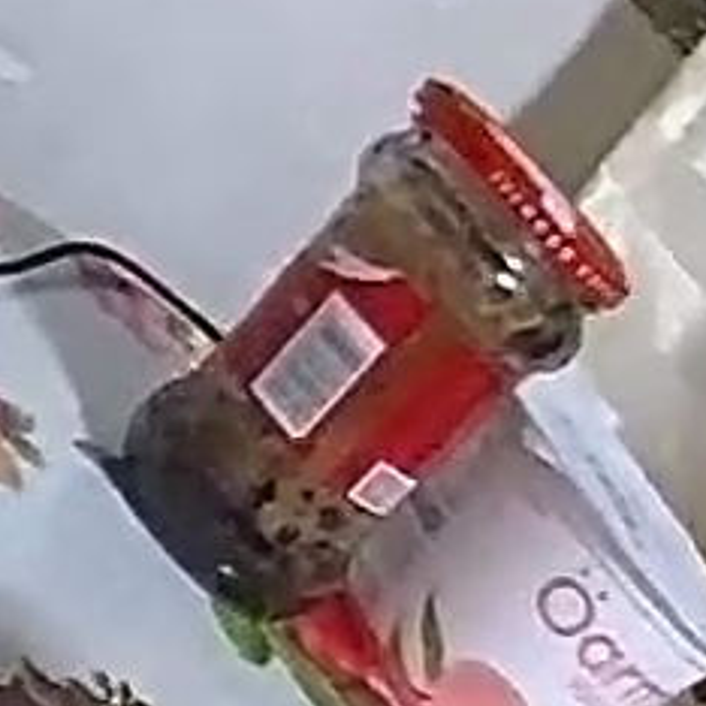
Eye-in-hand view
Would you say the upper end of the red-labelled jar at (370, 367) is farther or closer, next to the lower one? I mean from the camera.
Closer.

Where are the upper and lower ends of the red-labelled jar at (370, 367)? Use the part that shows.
(549, 168) and (183, 564)

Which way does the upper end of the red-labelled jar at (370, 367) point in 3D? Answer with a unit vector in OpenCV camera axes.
[0.69, -0.70, -0.20]

